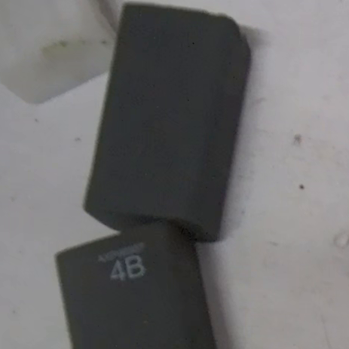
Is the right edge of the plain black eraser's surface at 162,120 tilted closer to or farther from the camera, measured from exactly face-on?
closer to the camera
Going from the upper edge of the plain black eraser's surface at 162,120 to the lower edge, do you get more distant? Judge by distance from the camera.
no
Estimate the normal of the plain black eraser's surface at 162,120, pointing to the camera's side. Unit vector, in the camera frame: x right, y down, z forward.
(-0.46, -0.48, -0.75)
